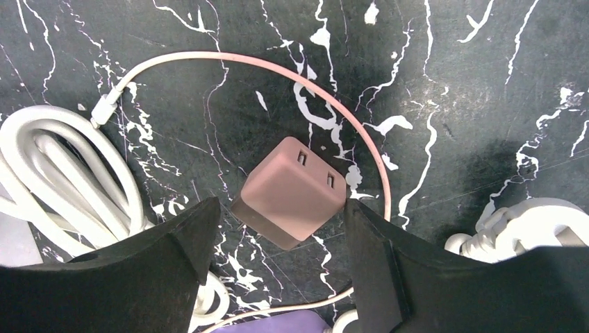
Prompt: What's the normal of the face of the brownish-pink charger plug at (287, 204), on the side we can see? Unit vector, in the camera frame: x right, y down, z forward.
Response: x=-0.04, y=0.50, z=-0.86

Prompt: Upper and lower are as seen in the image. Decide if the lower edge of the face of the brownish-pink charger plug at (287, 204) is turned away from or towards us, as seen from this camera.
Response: away from us

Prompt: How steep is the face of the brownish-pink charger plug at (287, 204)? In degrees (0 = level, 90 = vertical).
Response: 8°

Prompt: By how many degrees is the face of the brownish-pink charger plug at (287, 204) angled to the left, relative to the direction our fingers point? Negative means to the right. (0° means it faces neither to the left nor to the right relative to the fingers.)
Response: 3

